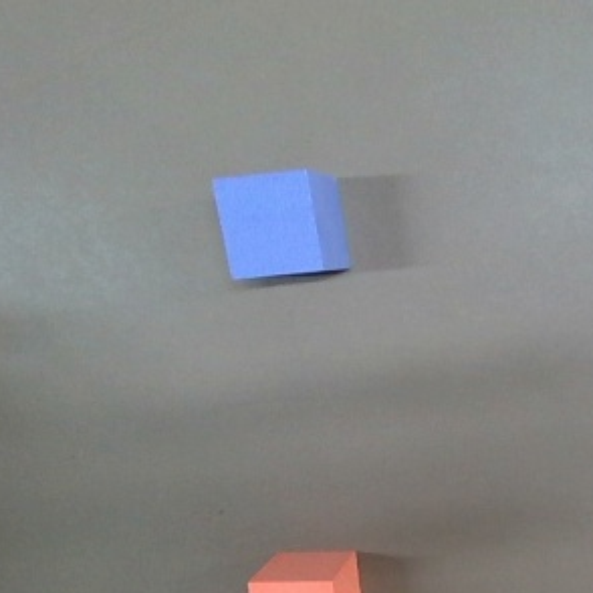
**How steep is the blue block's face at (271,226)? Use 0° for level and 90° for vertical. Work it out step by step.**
Normal (right, down, forward): x=-0.34, y=0.09, z=-0.94
Up: x=-0.34, y=0.07, z=-0.94
Result: 1 degree

